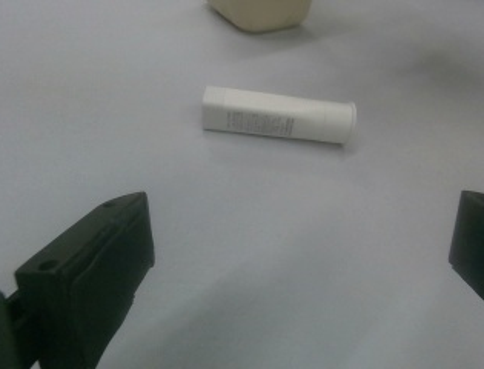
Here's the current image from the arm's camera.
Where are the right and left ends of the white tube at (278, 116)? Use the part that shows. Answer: (354, 126) and (202, 107)
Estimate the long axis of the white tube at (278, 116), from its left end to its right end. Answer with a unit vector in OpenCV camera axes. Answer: (0.99, 0.11, -0.01)
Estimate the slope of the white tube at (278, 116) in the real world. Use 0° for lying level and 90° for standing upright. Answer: 3°.
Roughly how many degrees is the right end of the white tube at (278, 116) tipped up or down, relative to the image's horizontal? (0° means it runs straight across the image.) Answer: Down by 7°.
